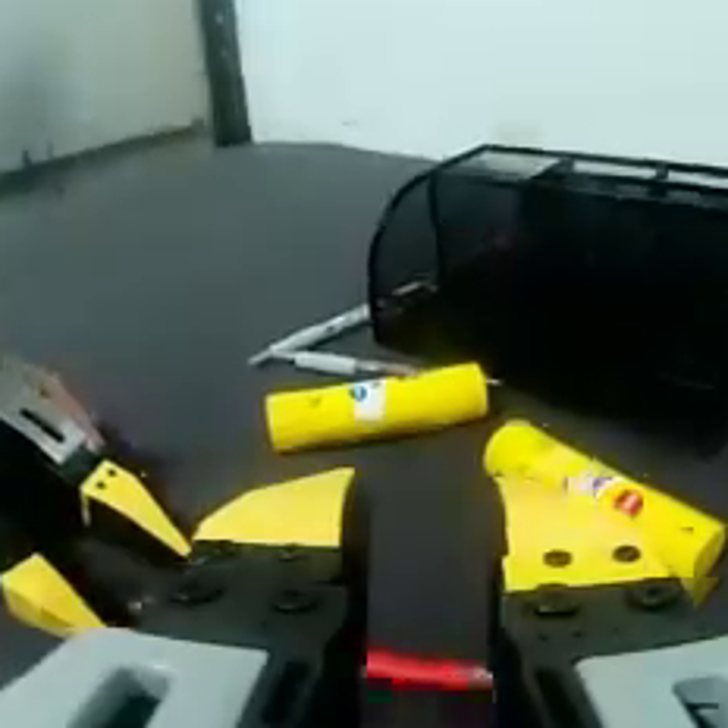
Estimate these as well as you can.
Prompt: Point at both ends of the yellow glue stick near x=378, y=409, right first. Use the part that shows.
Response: x=487, y=389 and x=268, y=426

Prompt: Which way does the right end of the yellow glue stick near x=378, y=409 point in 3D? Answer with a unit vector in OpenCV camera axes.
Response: [0.99, -0.17, 0.02]

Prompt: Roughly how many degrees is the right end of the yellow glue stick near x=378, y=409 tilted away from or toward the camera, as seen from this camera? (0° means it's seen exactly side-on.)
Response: away by 2 degrees

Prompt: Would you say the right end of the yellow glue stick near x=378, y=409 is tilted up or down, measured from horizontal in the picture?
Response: up

